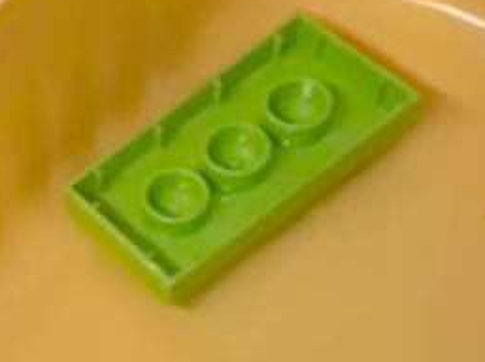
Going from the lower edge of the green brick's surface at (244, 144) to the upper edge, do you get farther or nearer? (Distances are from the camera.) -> farther
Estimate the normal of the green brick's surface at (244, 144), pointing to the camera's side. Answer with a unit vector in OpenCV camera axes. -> (0.06, -0.56, -0.83)
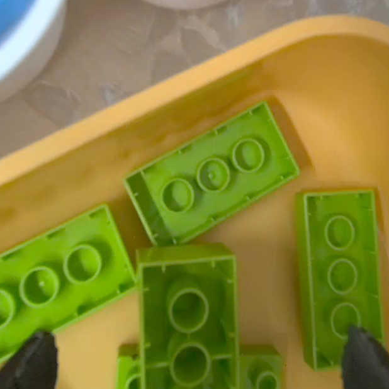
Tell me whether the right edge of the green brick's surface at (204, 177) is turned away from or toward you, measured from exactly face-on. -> away
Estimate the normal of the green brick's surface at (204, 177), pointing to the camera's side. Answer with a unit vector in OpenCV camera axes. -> (0.16, 0.11, -0.98)
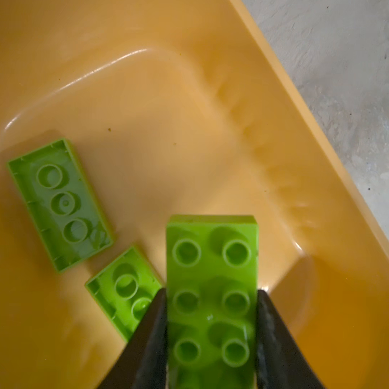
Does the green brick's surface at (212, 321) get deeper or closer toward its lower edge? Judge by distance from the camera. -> deeper
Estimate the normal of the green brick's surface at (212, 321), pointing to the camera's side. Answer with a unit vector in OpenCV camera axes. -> (-0.07, 0.12, -0.99)
